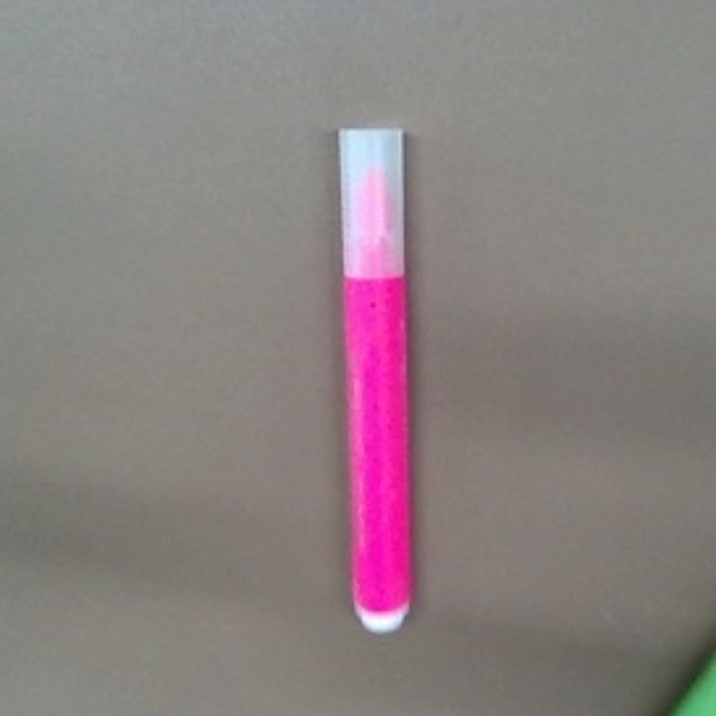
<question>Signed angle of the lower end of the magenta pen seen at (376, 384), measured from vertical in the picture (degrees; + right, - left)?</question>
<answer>1</answer>
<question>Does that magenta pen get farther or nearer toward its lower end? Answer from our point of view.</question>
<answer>farther</answer>
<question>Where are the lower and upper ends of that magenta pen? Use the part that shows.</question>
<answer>(381, 631) and (371, 129)</answer>
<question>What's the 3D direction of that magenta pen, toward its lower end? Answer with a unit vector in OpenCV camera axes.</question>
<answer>(0.02, 0.98, 0.22)</answer>
